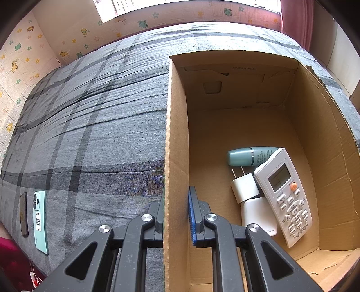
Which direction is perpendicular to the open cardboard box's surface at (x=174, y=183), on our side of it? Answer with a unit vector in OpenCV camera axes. (0.93, -0.19, -0.31)
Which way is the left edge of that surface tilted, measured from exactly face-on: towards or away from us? Towards us.
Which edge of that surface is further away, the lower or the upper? The upper edge.
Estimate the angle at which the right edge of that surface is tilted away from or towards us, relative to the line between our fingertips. Away from us by 67°.
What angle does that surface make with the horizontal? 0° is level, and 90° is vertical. 75°.
